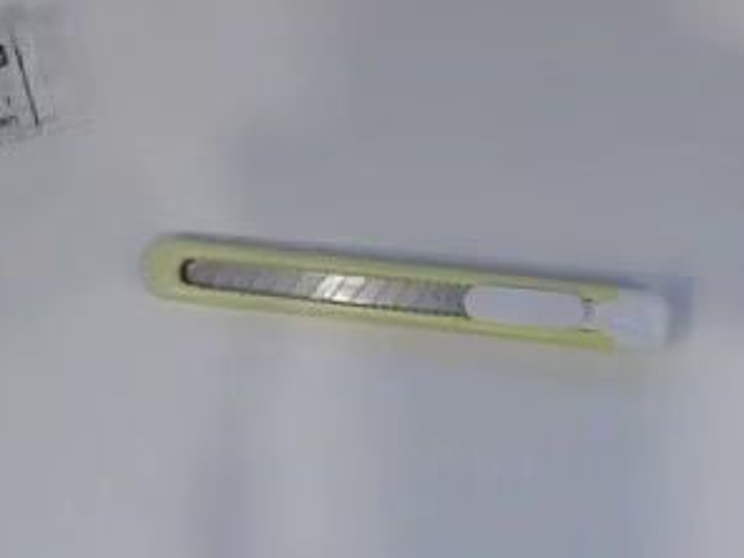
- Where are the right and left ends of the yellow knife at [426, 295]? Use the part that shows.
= [679, 323] and [143, 263]
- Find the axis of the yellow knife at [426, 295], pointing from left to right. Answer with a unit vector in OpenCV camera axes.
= x=0.93, y=0.09, z=-0.36
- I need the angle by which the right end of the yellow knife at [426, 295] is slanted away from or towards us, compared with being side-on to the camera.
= 19° towards.
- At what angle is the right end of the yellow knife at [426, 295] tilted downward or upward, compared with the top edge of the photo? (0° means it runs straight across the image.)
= 6° down.
